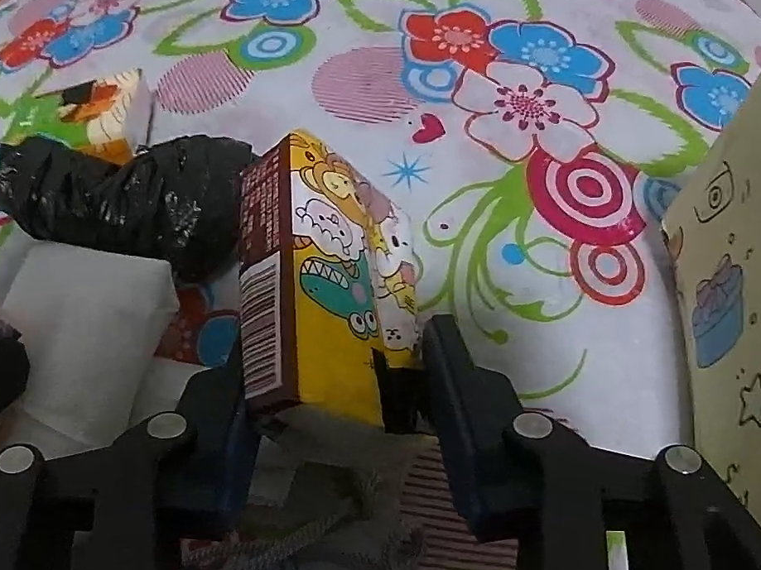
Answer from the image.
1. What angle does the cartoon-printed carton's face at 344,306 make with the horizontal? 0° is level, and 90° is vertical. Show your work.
Normal (right, down, forward): x=0.78, y=-0.32, z=-0.54
Up: x=-0.01, y=-0.53, z=-0.85
Result: 52 degrees
